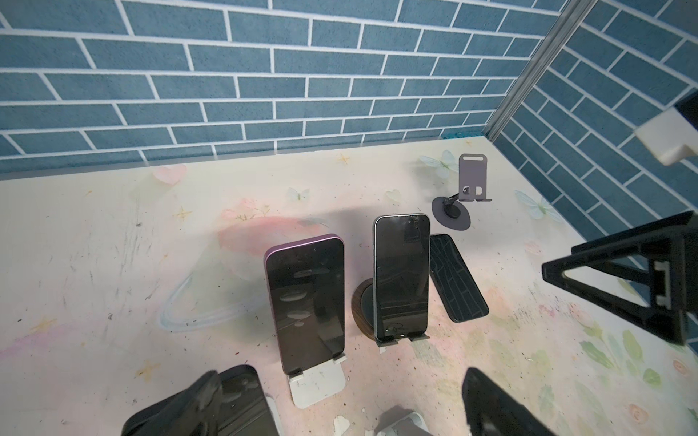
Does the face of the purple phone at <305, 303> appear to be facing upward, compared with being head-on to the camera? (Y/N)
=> N
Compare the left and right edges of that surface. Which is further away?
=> right
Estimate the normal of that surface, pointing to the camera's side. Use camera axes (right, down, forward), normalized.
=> x=0.42, y=0.38, z=-0.83
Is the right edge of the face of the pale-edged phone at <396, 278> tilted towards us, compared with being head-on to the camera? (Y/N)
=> N
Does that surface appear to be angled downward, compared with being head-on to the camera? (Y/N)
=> Y
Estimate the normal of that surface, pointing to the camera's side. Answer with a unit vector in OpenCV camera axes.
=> x=0.24, y=0.11, z=-0.97
